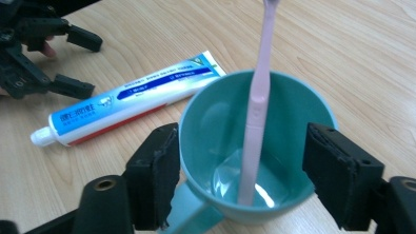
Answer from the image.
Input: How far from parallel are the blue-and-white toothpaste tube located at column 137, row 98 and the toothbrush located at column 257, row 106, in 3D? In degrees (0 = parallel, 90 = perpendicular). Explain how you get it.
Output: Ends: left column 33, row 143; right column 221, row 63
Axis, right to left (right, down, forward): (-0.87, 0.43, -0.24)
Other ends: upper column 271, row 0; lower column 244, row 204
Other axis, lower to upper: (0.06, -0.96, -0.27)
Result: 66°
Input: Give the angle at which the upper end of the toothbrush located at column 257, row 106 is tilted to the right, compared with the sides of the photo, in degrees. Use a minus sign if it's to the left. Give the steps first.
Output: Ends: upper column 271, row 0; lower column 244, row 204
Result: 8
